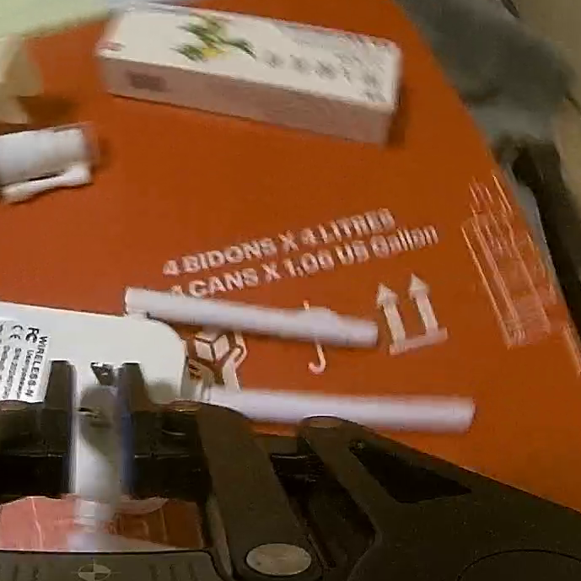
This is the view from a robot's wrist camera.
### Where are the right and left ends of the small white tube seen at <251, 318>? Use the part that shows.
<378, 335> and <123, 300>

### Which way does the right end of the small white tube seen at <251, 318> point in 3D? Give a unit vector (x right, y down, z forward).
[0.99, 0.13, 0.07]

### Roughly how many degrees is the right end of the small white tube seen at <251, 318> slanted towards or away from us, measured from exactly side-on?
1 degree away

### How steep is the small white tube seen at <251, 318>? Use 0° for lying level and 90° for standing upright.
2 degrees

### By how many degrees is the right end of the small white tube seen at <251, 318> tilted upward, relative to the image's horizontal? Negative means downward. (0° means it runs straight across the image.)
-8

